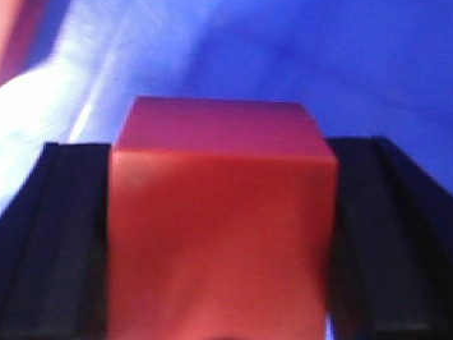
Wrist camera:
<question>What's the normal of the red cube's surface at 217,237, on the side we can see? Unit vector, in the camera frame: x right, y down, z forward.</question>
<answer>(0.03, 0.43, -0.90)</answer>
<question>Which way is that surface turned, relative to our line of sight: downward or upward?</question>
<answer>Downward.</answer>
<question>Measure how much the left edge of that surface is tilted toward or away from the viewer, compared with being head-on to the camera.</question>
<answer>Toward the viewer by 1°.</answer>
